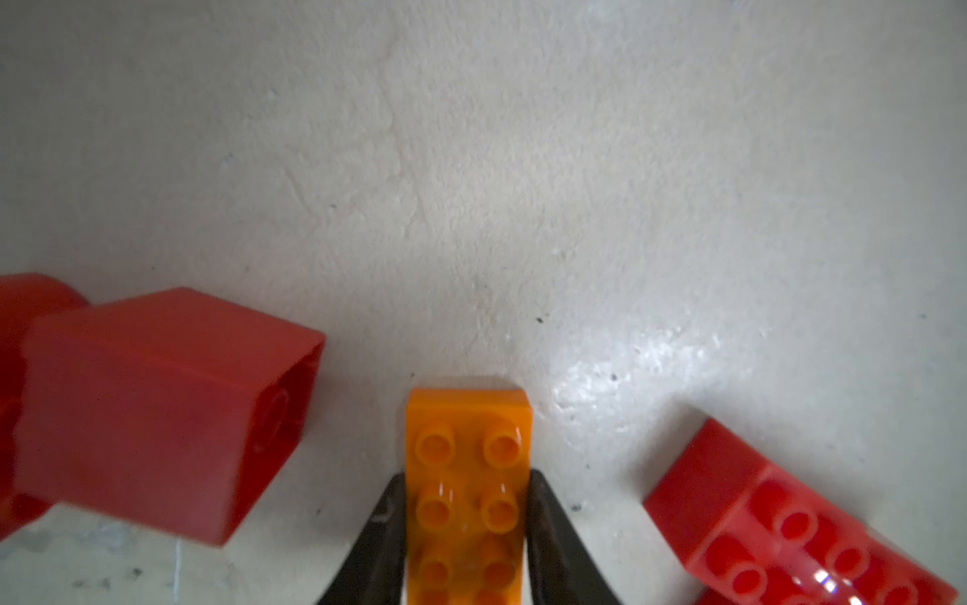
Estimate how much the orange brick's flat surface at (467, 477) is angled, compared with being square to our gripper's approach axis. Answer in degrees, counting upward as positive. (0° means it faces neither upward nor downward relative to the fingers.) 22
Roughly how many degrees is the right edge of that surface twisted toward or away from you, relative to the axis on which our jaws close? 2 degrees away
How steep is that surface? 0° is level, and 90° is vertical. 7 degrees
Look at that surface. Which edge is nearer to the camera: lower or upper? upper
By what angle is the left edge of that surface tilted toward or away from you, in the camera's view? 4 degrees toward
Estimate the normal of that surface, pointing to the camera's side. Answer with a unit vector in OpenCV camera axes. (0.10, 0.11, -0.99)
